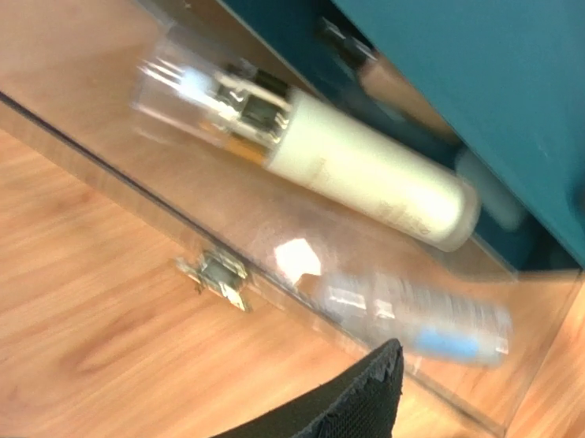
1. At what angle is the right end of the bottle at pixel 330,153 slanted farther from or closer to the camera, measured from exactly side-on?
farther from the camera by 5 deg
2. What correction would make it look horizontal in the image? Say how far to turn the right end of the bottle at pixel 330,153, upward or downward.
turn it upward by 25 deg
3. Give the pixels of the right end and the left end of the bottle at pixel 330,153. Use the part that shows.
476,222 and 142,64
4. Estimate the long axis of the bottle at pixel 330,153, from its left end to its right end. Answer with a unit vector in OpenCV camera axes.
(0.92, 0.38, 0.07)
